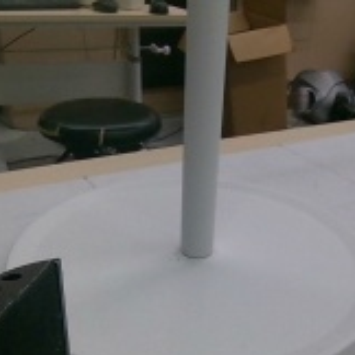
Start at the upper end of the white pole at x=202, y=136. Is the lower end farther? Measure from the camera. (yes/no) Yes
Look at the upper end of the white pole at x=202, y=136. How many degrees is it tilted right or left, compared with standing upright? Right by 1°
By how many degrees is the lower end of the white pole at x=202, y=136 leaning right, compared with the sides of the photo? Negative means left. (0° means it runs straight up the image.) -2
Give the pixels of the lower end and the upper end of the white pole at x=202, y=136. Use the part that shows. x=197, y=257 and x=208, y=0
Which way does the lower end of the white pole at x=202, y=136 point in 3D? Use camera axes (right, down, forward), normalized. [-0.02, 0.93, 0.37]
